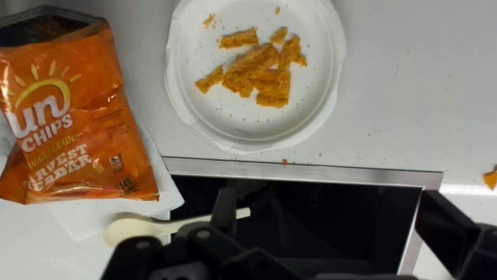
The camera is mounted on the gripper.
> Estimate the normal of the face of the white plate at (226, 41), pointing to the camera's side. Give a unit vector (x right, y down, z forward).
x=0.01, y=0.31, z=-0.95
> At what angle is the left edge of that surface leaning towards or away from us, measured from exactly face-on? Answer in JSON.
{"direction": "away", "degrees": 3}
